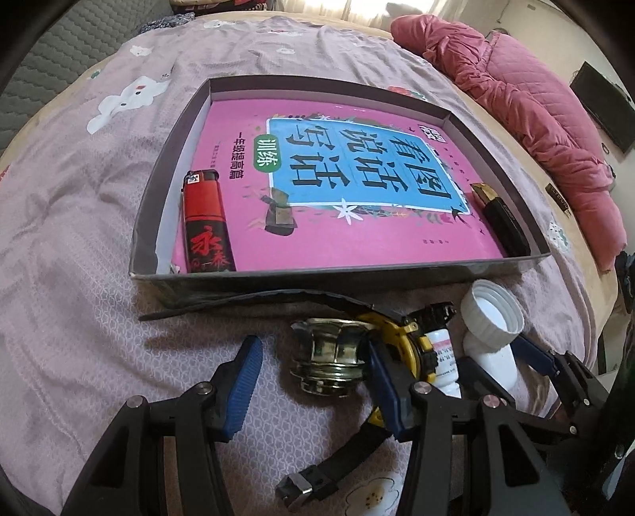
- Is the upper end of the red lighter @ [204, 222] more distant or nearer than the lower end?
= More distant
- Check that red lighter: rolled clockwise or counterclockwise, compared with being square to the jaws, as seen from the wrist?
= CCW
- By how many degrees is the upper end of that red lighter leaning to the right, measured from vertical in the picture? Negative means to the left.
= -9
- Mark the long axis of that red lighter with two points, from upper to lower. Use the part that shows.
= [198, 169] and [214, 275]
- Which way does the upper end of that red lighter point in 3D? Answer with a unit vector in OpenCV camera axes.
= (-0.37, -0.83, 0.42)
